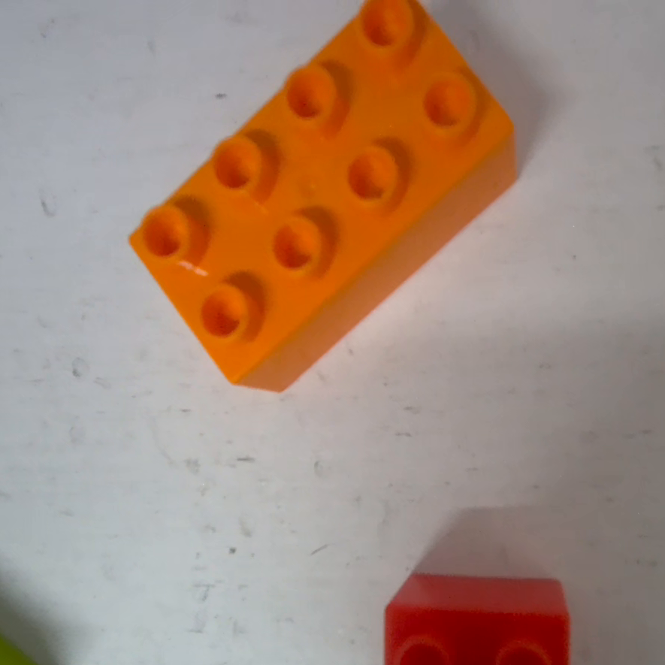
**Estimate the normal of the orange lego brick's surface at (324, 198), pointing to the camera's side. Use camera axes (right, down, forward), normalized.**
x=-0.35, y=-0.15, z=-0.93

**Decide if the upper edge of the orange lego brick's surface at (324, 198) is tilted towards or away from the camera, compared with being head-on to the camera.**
Away

